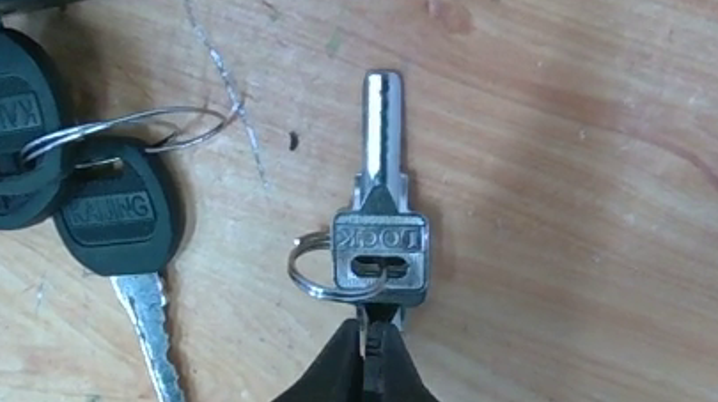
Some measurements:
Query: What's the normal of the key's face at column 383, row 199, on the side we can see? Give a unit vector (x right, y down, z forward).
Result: [-0.16, 0.19, -0.97]
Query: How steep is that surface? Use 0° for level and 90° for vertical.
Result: 8 degrees
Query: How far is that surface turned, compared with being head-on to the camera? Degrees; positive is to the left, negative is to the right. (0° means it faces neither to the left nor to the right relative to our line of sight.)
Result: 8
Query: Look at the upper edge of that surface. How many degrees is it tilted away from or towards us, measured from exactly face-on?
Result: towards by 11 degrees
